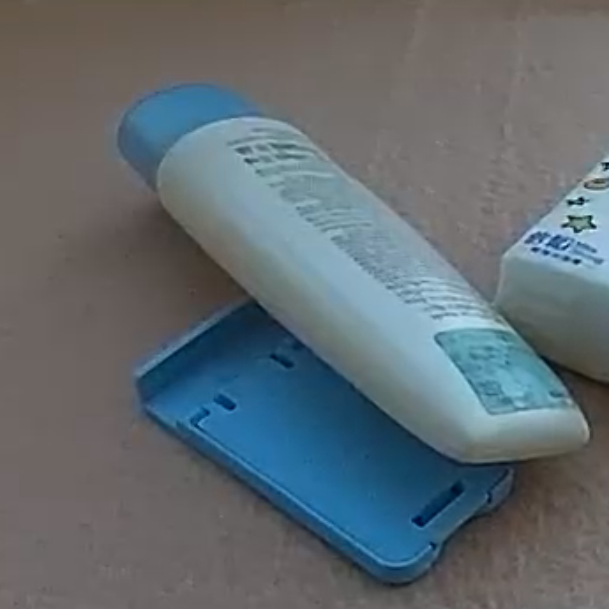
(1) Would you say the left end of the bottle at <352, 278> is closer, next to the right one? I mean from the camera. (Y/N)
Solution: N
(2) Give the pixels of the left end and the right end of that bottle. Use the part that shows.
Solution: <146, 91> and <558, 471>
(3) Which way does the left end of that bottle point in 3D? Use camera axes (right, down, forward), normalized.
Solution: [-0.55, -0.54, 0.64]
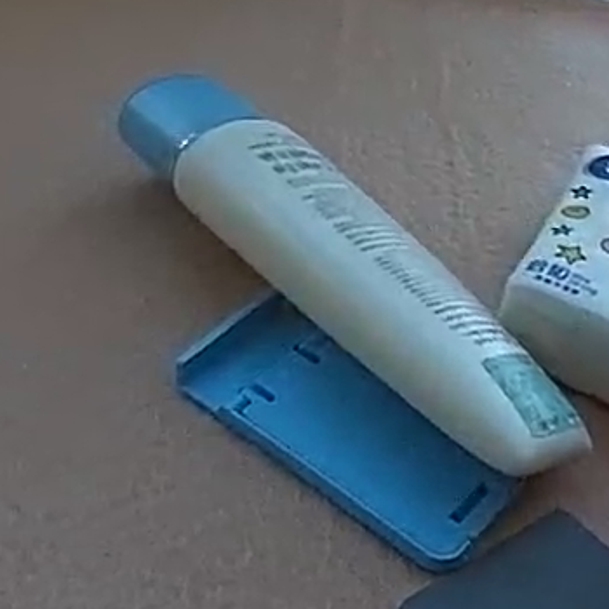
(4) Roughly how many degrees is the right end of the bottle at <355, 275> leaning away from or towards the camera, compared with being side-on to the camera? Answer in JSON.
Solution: {"direction": "towards", "degrees": 30}
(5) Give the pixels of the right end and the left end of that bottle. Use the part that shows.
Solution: <564, 472> and <138, 87>
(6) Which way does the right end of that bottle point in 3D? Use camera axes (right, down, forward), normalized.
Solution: [0.63, 0.61, -0.48]
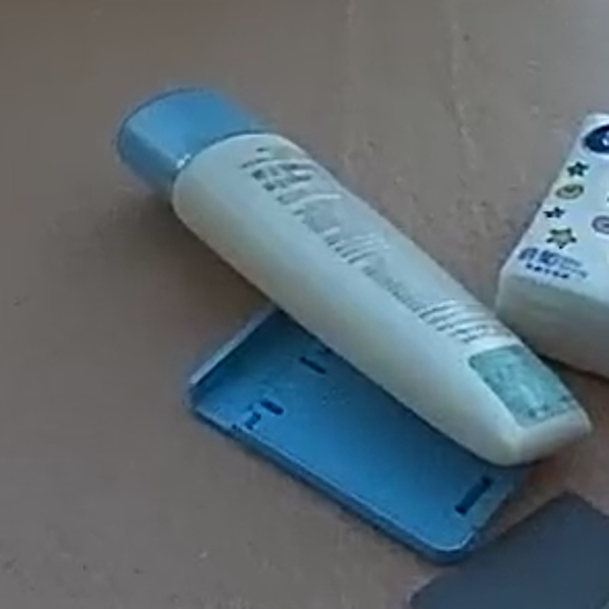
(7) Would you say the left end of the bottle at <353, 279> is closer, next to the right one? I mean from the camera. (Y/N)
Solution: N
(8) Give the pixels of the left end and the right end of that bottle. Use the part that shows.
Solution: <142, 99> and <563, 460>
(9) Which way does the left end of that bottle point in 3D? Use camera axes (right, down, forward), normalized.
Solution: [-0.64, -0.57, 0.52]
